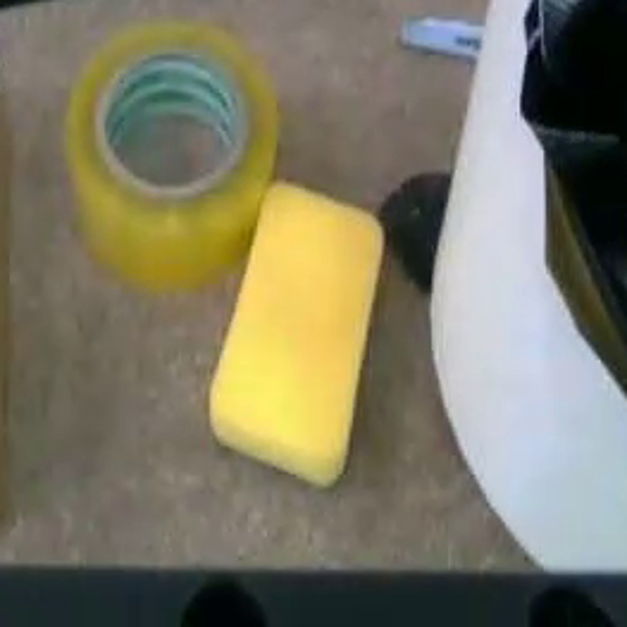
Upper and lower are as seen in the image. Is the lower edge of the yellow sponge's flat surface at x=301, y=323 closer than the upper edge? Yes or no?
Yes.
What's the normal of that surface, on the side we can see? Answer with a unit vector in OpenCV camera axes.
x=0.17, y=-0.48, z=-0.86
